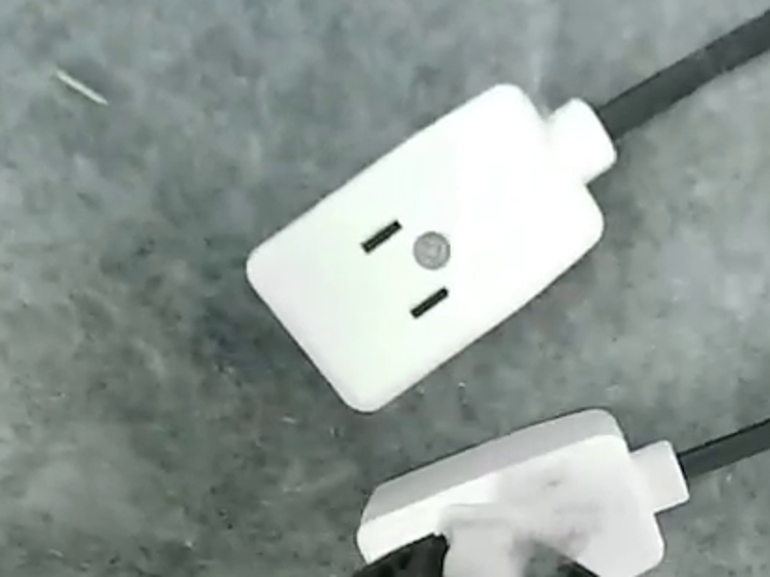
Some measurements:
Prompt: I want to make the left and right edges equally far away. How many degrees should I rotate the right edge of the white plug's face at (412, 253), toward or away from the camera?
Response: Turn it away from the camera by 2°.

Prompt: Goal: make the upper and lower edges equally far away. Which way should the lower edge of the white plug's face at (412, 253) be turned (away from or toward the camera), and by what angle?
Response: Turn it toward the camera by 2°.

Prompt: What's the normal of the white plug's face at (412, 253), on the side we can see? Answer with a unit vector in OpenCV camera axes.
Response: [-0.06, 0.08, -1.00]

